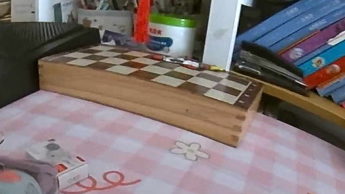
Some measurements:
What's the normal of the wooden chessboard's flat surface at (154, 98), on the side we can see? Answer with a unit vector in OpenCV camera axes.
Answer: [-0.37, 0.17, -0.91]
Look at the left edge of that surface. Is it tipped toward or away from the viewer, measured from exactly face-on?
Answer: away
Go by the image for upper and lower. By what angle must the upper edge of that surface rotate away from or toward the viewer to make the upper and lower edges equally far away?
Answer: turn it away from the viewer by 11°
